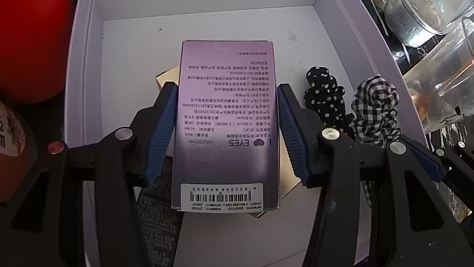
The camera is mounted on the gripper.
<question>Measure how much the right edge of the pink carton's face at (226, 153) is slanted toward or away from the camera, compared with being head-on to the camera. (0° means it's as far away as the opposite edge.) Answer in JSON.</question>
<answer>{"direction": "away", "degrees": 3}</answer>
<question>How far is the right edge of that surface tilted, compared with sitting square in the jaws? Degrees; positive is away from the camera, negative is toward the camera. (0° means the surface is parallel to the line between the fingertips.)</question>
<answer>1</answer>
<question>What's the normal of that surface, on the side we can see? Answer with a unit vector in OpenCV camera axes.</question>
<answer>(0.09, -0.11, -0.99)</answer>
